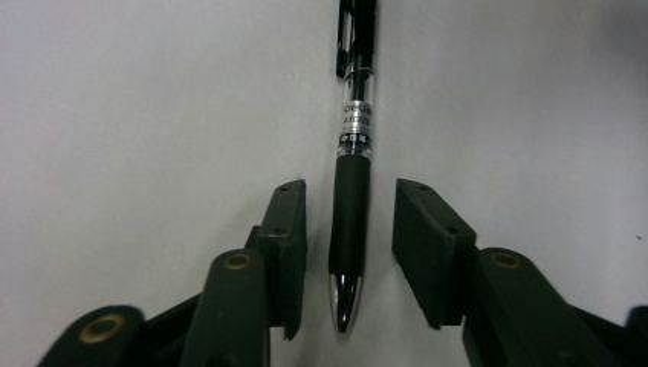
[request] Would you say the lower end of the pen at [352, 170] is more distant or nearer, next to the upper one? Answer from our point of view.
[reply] Nearer.
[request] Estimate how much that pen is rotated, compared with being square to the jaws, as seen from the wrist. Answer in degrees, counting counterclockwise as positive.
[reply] -5
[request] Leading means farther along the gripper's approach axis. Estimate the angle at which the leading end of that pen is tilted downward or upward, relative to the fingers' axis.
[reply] 52° up.
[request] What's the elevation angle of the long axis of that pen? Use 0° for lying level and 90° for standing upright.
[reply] 1°.
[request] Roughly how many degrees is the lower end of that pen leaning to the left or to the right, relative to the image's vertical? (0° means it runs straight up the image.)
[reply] 2° left.
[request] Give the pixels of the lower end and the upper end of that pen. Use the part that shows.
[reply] [346, 333] and [359, 0]
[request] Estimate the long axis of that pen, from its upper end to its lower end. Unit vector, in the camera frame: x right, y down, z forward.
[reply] [-0.06, 0.93, -0.35]
